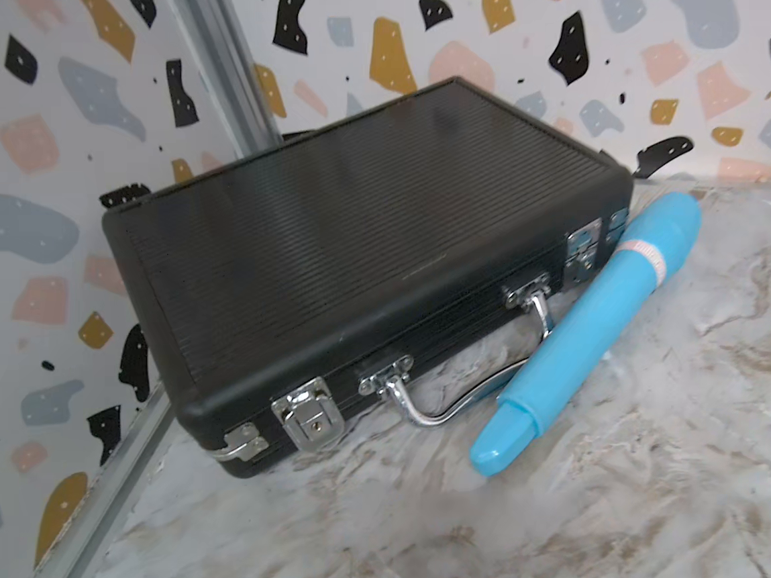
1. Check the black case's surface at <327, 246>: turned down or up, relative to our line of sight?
Up.
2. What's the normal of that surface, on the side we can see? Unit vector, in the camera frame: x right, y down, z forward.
(-0.21, -0.75, -0.62)
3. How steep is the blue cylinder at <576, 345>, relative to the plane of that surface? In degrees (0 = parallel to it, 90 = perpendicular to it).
4 degrees.
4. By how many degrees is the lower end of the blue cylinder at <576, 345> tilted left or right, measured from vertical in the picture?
Left by 38 degrees.
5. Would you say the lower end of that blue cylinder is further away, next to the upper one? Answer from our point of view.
No.
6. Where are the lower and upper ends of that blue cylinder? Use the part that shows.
<478, 471> and <692, 197>
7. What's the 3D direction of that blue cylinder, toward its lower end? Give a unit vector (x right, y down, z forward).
(-0.69, 0.61, -0.39)
